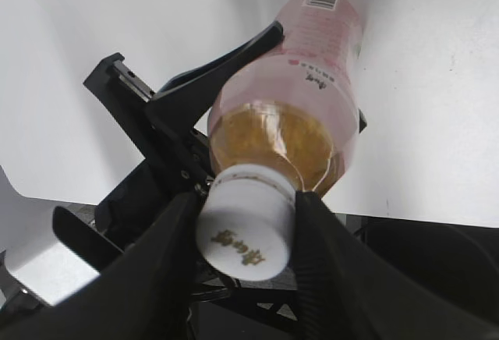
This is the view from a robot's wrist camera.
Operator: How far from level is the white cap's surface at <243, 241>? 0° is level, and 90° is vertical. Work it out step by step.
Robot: Normal (right, down, forward): x=-0.21, y=0.42, z=-0.88
Up: x=-0.42, y=0.51, z=-0.75
Result: 15 degrees
